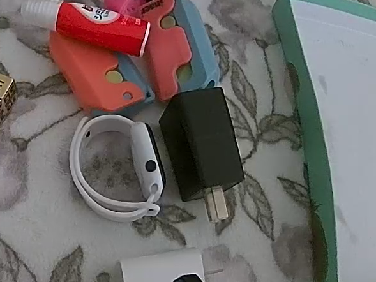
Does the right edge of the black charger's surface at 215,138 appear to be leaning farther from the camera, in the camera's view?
yes

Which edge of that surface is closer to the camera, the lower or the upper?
the lower edge

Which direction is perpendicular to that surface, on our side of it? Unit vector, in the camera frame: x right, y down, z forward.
[0.33, -0.28, -0.90]

